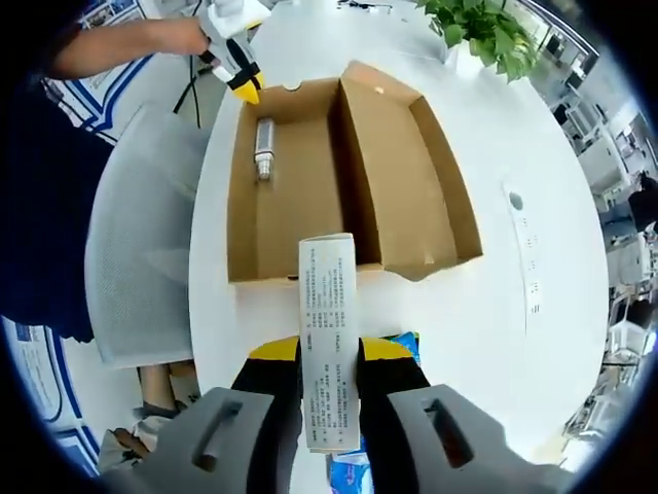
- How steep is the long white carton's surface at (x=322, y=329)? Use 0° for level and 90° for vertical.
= 7°
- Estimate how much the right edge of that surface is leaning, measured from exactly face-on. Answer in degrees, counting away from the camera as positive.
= -7
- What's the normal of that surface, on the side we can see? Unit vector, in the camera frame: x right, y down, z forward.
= x=-0.10, y=-0.33, z=-0.94
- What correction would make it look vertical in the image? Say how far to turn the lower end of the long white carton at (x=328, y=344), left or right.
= turn it left by 1°
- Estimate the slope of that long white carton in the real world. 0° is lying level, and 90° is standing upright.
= 6°
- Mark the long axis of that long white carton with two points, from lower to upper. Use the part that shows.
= (x=331, y=452) and (x=326, y=234)
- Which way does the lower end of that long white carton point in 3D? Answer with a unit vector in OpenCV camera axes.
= x=0.02, y=0.95, z=-0.32
